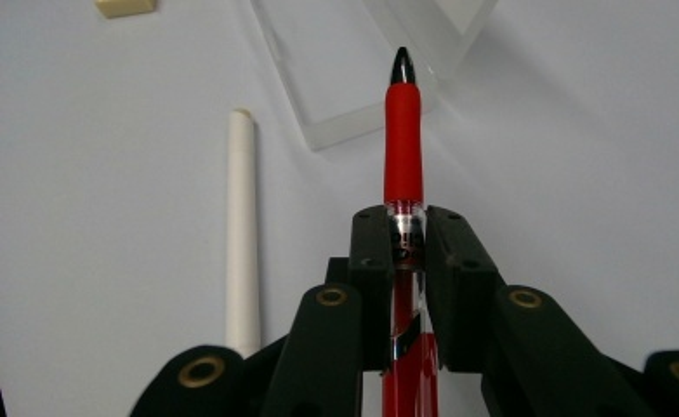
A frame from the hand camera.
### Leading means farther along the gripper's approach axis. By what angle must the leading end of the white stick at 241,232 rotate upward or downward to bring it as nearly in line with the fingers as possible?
turn it 46° down

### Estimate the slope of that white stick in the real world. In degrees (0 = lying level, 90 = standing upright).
1°

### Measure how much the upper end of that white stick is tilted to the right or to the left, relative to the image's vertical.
0°

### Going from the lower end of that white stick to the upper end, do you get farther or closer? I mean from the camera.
farther

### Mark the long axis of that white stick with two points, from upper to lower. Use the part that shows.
241,110 and 242,357

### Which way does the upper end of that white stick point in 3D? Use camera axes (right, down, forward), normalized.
x=-0.12, y=-0.88, z=0.45

